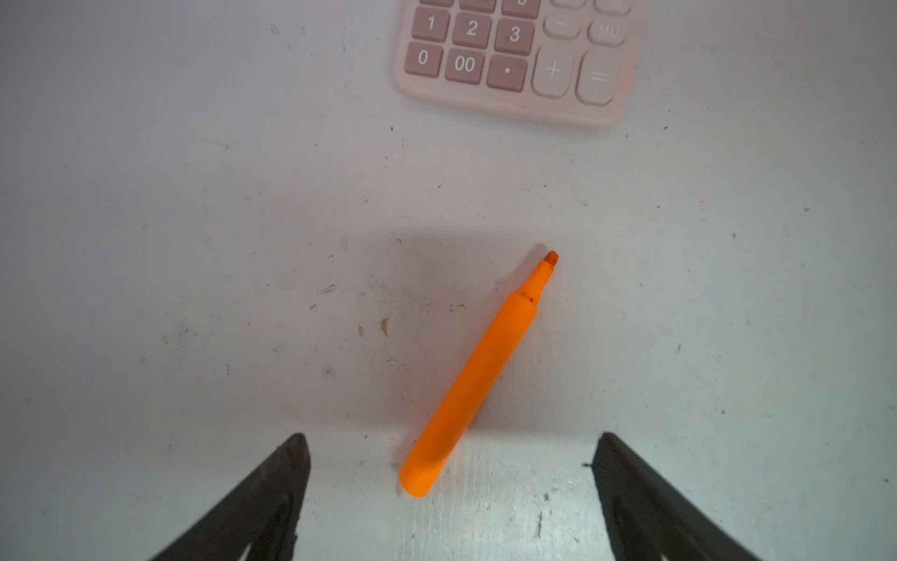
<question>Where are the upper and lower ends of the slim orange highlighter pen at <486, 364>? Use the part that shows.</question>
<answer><555, 252> and <407, 491></answer>
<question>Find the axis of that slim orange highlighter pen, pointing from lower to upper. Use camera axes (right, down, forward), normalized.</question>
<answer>[0.57, -0.82, 0.06]</answer>
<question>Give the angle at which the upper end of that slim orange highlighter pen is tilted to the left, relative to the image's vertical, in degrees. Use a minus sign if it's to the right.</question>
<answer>-32</answer>
